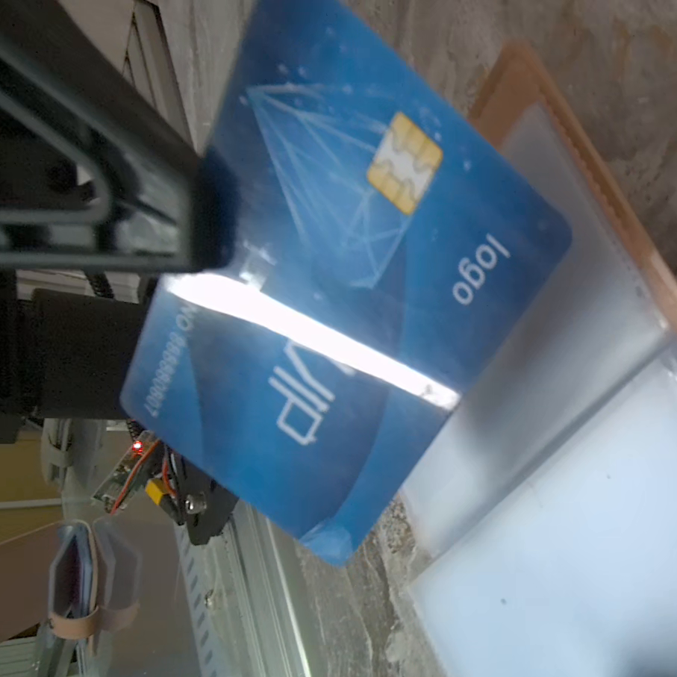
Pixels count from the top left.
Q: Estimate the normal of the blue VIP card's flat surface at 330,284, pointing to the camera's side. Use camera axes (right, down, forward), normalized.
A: (-0.51, 0.26, -0.82)
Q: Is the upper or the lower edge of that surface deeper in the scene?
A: lower
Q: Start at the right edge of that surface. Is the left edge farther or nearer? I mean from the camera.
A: farther
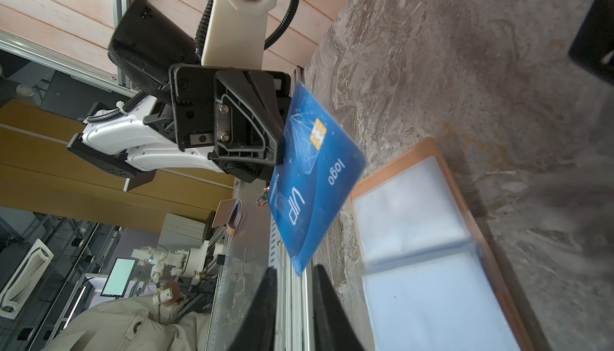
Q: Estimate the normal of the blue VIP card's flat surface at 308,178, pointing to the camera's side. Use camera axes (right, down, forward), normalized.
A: (-0.83, 0.13, -0.54)
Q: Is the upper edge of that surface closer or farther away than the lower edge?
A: closer
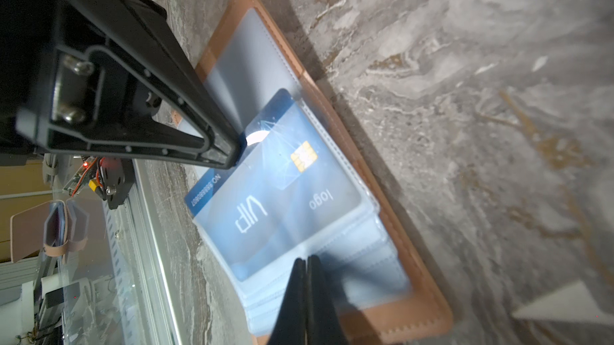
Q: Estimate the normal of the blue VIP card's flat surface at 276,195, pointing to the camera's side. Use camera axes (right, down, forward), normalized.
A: (-0.46, 0.17, -0.87)
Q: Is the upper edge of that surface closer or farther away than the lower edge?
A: closer
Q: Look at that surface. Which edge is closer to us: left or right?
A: right
